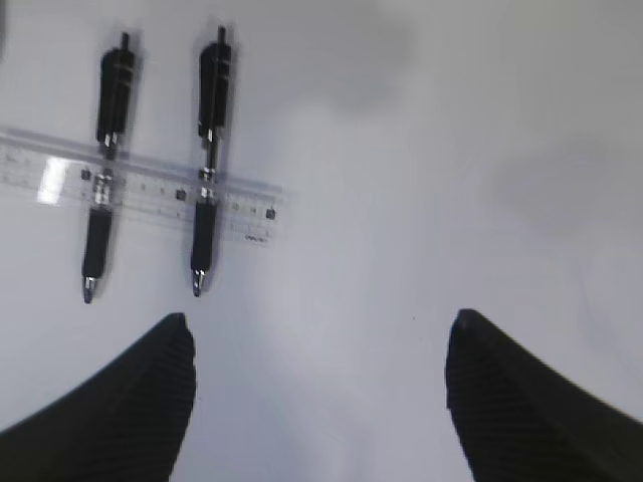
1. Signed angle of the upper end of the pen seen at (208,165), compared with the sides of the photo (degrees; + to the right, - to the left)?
4
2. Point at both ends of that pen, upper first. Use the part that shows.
(218,26) and (198,296)
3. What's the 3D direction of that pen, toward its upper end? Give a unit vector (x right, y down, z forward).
(0.10, -0.98, -0.16)
